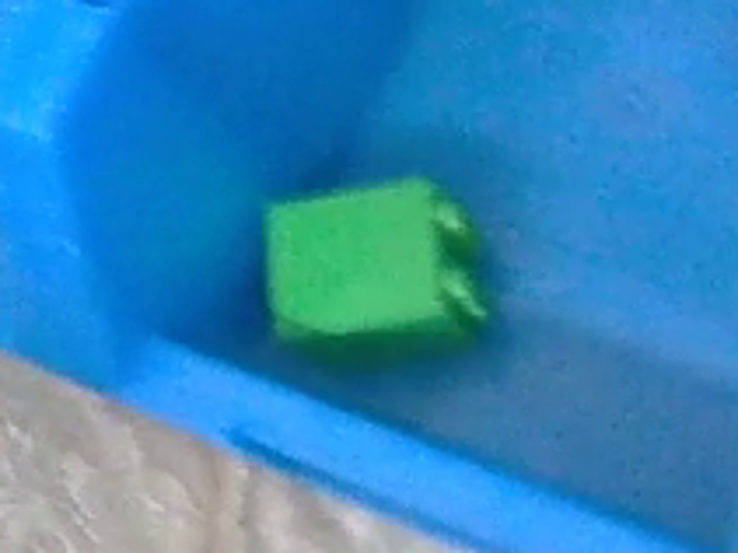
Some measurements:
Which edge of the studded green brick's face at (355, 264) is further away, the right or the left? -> Left
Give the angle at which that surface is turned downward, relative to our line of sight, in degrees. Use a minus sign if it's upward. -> -18
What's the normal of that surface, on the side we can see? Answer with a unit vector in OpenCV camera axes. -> (-0.27, -0.28, -0.92)
